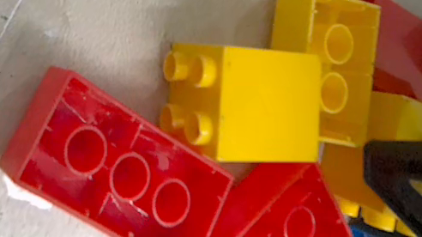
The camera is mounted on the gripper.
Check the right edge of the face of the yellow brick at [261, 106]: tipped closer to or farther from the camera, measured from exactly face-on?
farther
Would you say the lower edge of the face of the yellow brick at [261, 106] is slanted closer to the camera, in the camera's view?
nope
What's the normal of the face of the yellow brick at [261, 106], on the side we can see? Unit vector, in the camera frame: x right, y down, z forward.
[0.54, 0.14, -0.83]
